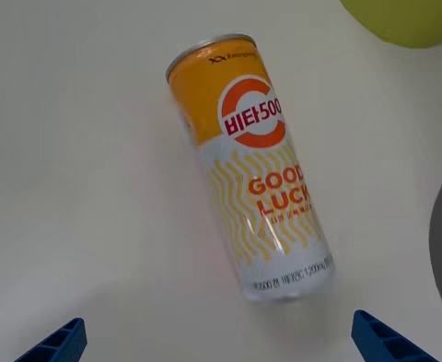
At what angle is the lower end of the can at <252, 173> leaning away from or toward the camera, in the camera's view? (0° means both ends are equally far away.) toward by 5 degrees
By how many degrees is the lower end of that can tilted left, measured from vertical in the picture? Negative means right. -18
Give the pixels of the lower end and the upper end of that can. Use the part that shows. <292, 298> and <208, 39>
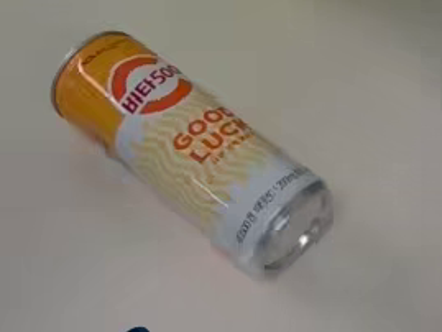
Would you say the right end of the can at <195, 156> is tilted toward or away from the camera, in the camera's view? toward
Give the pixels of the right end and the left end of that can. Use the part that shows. <306, 252> and <73, 51>
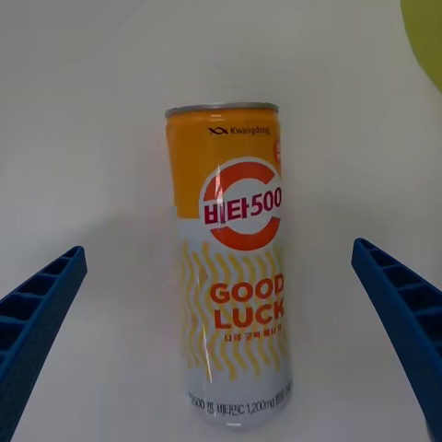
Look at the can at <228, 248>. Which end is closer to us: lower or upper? upper
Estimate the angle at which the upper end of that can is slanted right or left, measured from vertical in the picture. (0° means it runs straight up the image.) left by 1 degree
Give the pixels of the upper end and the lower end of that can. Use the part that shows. <226, 103> and <232, 427>
